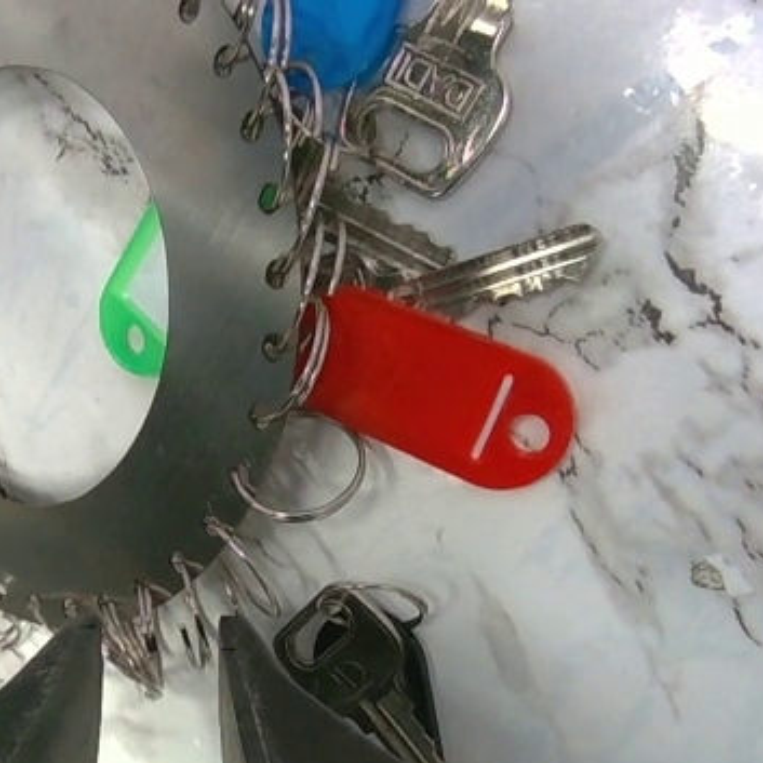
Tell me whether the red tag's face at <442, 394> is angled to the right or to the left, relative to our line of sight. Left.
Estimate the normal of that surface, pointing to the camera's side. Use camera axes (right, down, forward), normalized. (-0.28, 0.10, -0.96)
